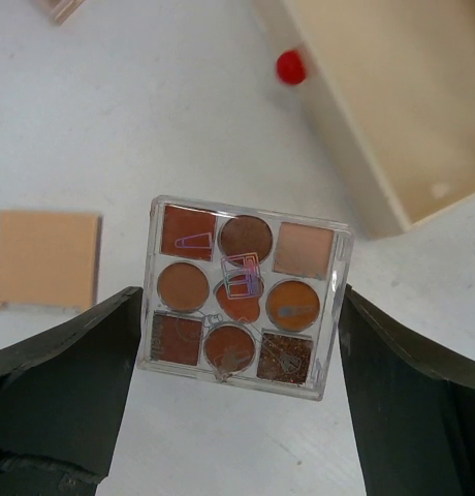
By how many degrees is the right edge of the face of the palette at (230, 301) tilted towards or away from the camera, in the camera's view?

3 degrees away from the camera

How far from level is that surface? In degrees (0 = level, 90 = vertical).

13 degrees

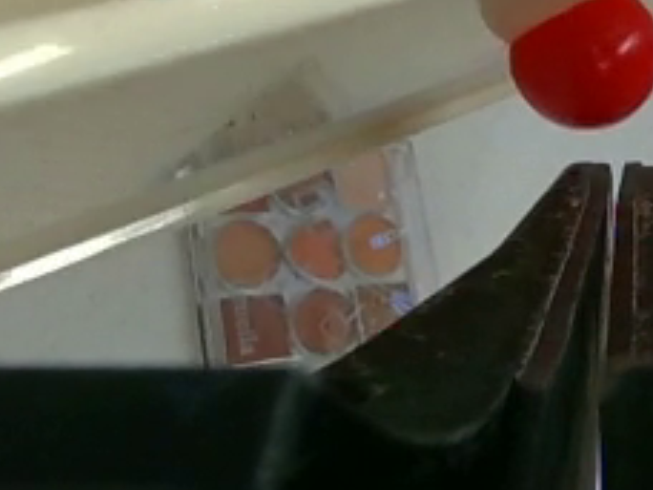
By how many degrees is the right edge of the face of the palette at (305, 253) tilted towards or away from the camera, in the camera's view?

27 degrees away from the camera

